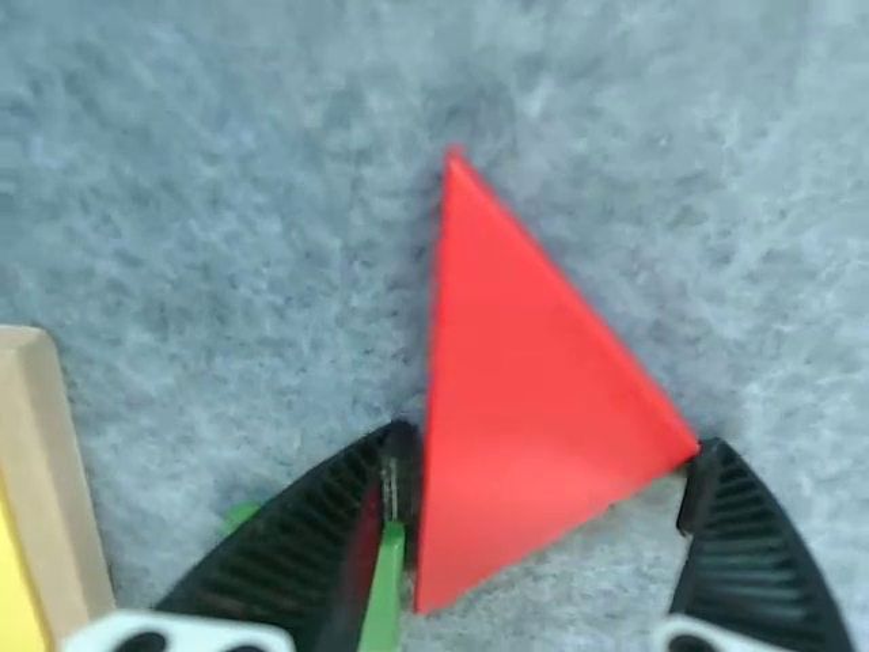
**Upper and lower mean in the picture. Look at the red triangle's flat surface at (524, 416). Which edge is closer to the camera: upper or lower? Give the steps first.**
Normal (right, down, forward): (-0.03, 0.41, -0.91)
Result: the upper edge

